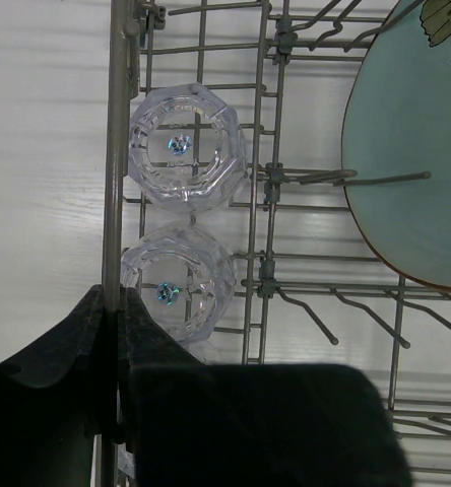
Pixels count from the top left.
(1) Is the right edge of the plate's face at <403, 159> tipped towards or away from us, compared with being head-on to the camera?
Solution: Towards
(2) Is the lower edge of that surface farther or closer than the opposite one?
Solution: Closer
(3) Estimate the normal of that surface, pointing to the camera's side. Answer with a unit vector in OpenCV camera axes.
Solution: x=-0.91, y=-0.10, z=-0.40
